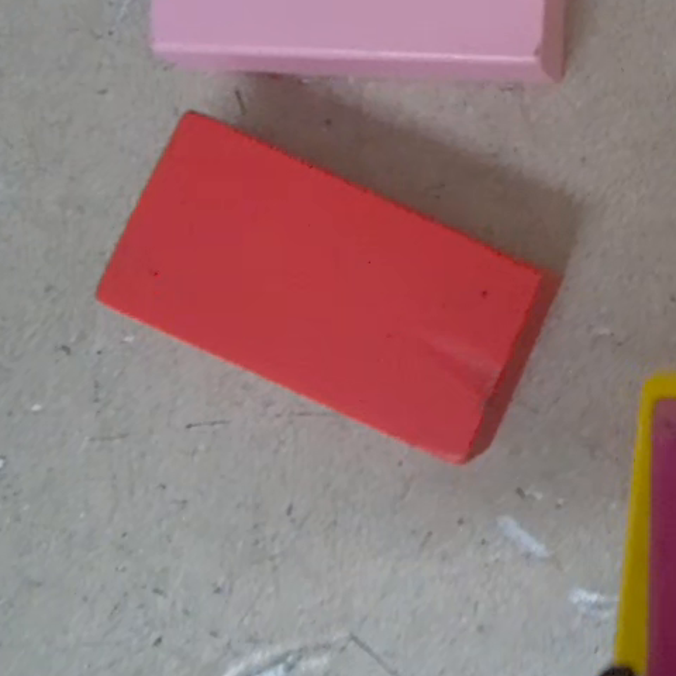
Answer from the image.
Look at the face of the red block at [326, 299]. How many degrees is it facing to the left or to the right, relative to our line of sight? to the left by 23°
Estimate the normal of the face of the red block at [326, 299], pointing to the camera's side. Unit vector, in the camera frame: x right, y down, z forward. x=-0.38, y=0.03, z=-0.92
